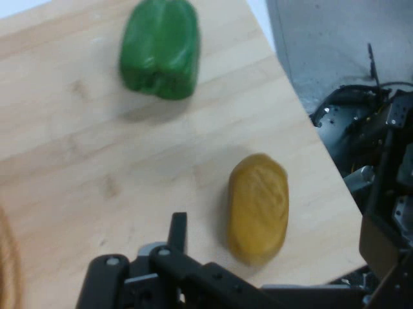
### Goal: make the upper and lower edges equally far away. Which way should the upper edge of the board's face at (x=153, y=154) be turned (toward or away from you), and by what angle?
turn it 13° toward me

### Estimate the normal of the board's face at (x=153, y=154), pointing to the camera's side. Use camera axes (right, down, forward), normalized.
(0.06, -0.23, -0.97)

